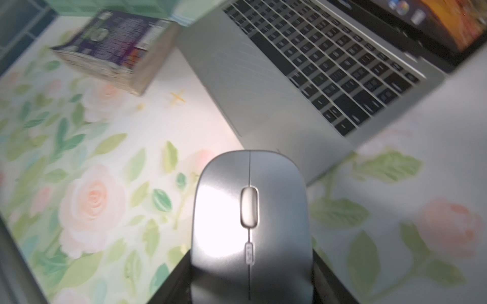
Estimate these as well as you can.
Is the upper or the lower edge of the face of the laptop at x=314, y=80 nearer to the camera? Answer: Lower
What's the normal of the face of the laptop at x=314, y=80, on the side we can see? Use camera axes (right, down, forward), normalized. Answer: (-0.24, -0.33, -0.91)
